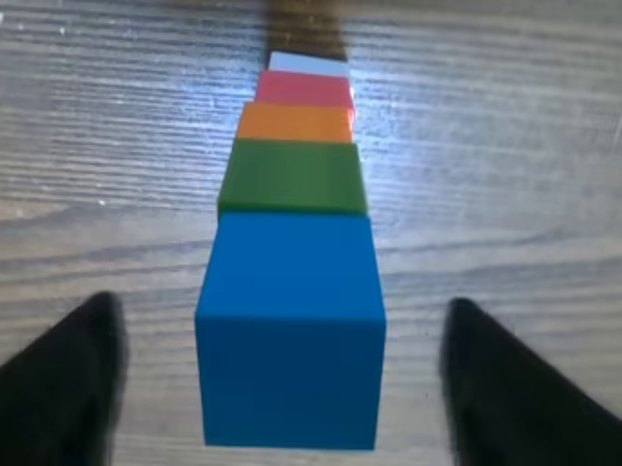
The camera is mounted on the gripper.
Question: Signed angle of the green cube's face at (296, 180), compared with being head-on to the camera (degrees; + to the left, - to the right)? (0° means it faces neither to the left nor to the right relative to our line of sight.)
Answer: -4

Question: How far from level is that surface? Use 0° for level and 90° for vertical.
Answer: 88°

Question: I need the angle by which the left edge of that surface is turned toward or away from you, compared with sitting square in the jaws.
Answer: 0°

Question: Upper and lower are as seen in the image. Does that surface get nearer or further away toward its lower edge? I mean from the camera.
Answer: nearer

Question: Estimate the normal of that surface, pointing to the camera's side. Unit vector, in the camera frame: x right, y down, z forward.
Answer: x=0.05, y=-0.82, z=-0.56

